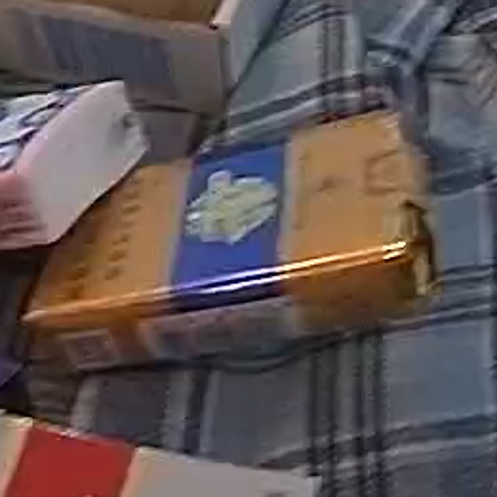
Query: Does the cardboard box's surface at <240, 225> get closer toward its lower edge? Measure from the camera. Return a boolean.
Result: True
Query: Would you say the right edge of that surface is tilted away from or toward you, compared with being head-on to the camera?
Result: Toward
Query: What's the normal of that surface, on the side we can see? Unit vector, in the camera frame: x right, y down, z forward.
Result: [-0.31, -0.70, -0.65]
